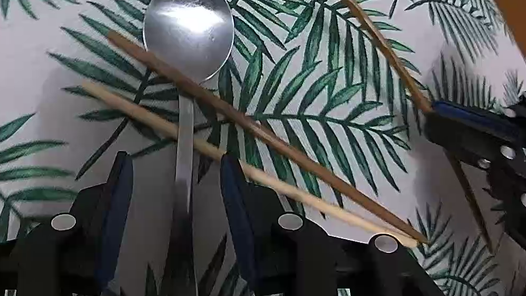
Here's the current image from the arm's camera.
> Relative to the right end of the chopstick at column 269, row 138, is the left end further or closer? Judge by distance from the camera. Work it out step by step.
Ends: left column 108, row 32; right column 426, row 242
Axis, right to left (right, down, forward): x=-0.81, y=-0.53, z=-0.23
Result: Closer.
